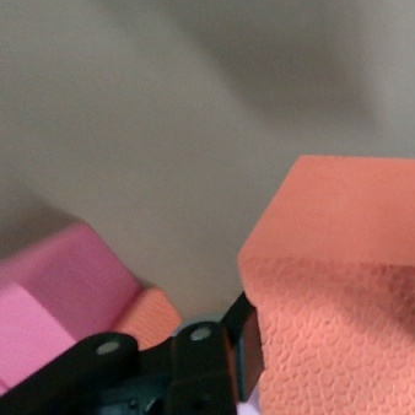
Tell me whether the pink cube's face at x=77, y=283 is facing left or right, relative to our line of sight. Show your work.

Normal (right, down, forward): x=0.75, y=-0.35, z=-0.56
Result: right

